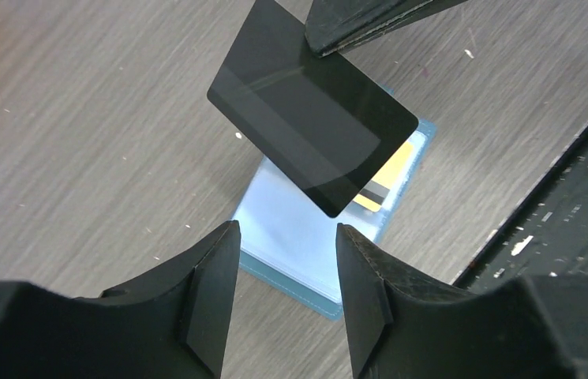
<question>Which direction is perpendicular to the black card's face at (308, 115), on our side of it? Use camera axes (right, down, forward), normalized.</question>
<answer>[-0.43, 0.17, -0.89]</answer>
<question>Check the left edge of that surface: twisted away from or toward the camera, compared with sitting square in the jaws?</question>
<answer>Away</answer>
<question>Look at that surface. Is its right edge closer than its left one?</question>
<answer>Yes</answer>
